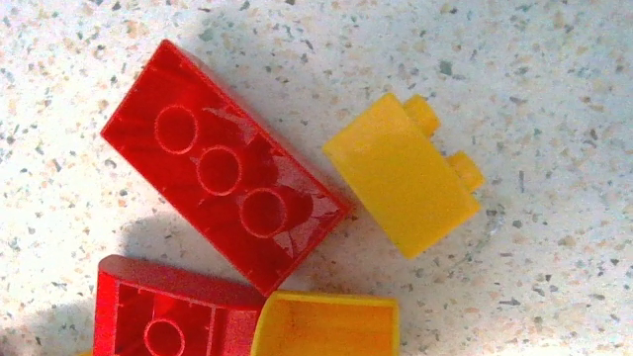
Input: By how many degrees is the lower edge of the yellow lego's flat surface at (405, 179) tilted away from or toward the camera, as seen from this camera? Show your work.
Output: Normal (right, down, forward): (-0.20, -0.02, -0.98)
Result: Toward by 1°
